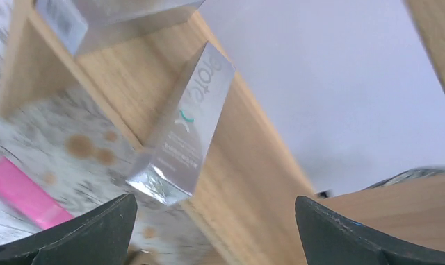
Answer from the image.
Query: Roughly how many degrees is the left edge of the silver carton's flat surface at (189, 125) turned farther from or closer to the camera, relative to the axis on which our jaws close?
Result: Closer to the camera by 40°
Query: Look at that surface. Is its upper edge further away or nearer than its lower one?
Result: Further away
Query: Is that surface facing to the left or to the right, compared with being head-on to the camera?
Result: To the right
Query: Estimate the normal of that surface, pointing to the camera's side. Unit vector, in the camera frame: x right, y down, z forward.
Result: [0.66, -0.37, -0.65]
